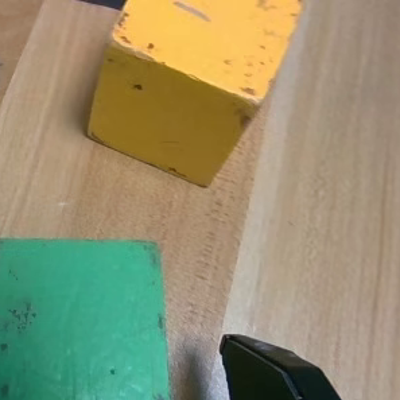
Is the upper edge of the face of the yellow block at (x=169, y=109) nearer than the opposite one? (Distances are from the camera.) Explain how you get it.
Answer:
Normal (right, down, forward): (-0.30, 0.76, -0.57)
Result: Yes
